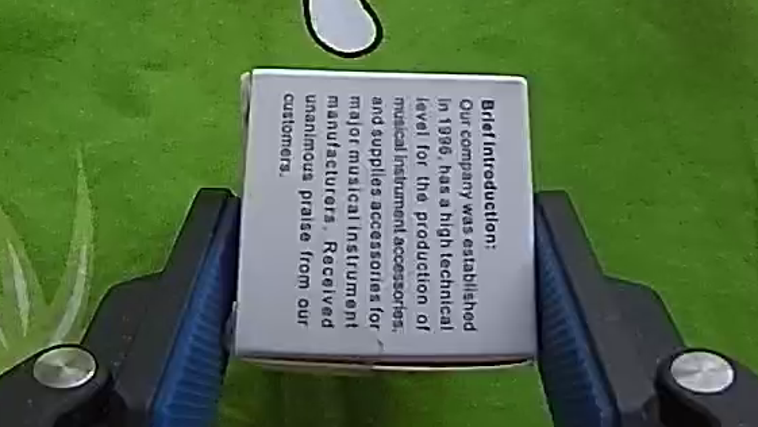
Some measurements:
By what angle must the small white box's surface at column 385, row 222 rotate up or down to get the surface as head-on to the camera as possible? Turn it 10° down
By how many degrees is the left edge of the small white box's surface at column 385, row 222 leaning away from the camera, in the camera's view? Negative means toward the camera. -6
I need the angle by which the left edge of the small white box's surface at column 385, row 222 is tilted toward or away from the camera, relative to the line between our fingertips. 4° toward
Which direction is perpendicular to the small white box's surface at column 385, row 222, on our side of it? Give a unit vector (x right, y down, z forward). (0.09, -0.19, -0.98)
